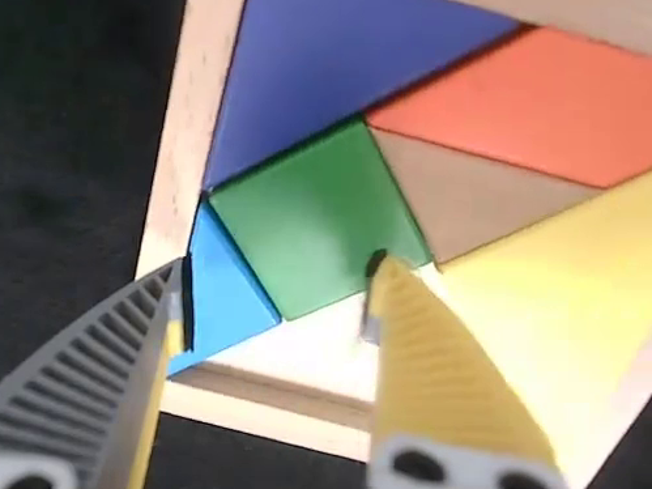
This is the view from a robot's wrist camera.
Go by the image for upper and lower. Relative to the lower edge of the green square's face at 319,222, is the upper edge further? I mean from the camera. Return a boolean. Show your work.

Normal (right, down, forward): (0.09, 0.51, -0.85)
Result: False

